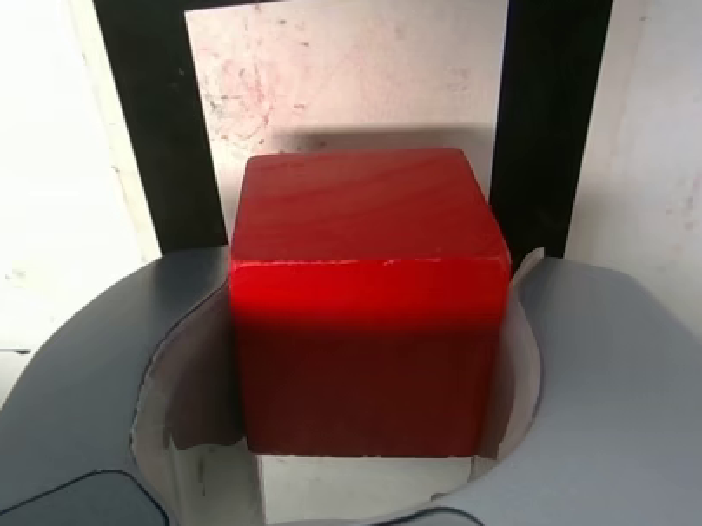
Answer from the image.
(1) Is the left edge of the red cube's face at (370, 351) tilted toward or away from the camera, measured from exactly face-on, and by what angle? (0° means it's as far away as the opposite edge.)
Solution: Toward by 2 degrees.
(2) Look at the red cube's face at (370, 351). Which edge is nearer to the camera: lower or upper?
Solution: Upper.
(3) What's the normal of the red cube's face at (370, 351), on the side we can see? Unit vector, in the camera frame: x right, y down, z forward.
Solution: [0.01, 0.41, -0.91]
